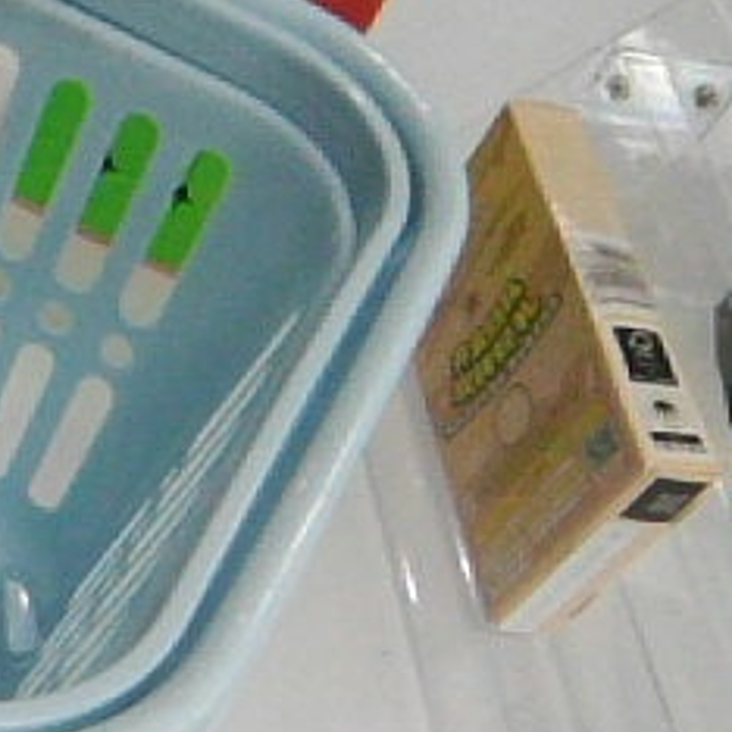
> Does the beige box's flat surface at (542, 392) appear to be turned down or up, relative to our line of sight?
up
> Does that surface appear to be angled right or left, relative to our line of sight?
left
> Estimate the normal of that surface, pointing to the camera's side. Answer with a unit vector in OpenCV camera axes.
(-0.88, -0.13, -0.46)
